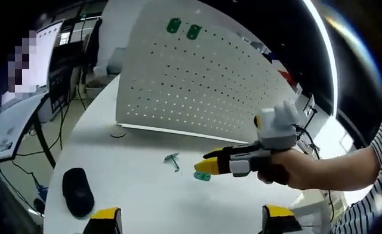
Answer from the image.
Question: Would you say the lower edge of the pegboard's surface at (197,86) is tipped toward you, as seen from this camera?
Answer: no

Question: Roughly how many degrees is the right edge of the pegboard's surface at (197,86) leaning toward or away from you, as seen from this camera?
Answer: away by 19 deg

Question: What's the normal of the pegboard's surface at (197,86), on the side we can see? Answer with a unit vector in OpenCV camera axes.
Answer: [0.27, 0.51, -0.82]

